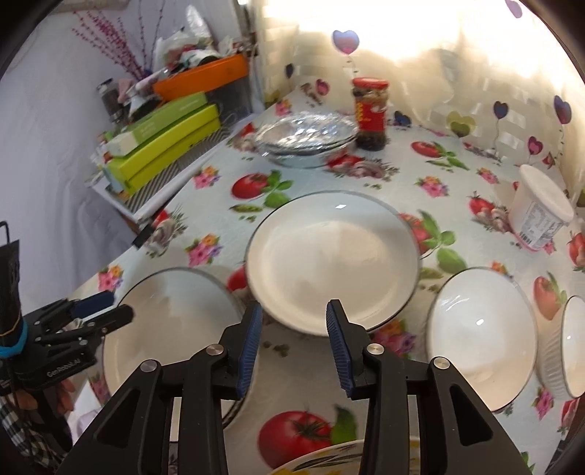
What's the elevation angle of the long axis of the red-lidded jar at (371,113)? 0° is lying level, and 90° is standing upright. 85 degrees.
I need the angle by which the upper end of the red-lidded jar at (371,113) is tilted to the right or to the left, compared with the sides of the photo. 5 degrees left.
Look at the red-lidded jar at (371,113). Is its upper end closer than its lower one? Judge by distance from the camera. Yes.
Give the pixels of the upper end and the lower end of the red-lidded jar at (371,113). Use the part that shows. (367,77) and (373,150)
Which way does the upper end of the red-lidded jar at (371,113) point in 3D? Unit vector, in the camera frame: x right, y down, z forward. (-0.23, -0.66, -0.72)
